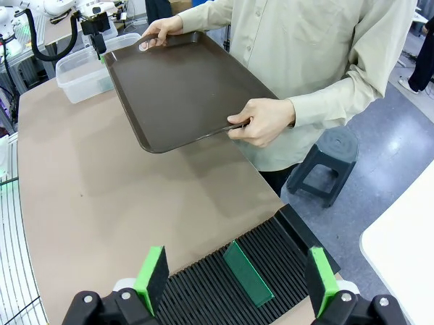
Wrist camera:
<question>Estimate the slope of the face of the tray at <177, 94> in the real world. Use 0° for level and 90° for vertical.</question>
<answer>3 degrees</answer>
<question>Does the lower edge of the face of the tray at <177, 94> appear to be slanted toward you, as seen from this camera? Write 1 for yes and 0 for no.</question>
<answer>1</answer>
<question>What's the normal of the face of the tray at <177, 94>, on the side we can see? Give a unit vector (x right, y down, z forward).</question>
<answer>[0.08, -0.60, -0.80]</answer>
